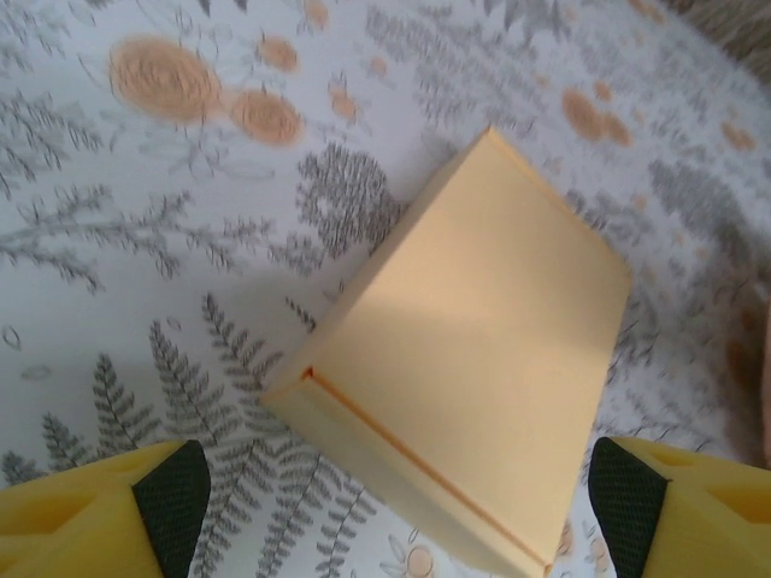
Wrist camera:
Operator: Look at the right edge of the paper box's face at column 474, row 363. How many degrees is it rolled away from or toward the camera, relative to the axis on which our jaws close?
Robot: 30° away from the camera
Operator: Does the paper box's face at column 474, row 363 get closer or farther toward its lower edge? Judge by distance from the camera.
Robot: closer
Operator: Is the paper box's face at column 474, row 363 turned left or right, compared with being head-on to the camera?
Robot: right
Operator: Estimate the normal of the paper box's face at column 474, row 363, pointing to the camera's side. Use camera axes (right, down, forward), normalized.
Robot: x=0.47, y=-0.34, z=-0.81
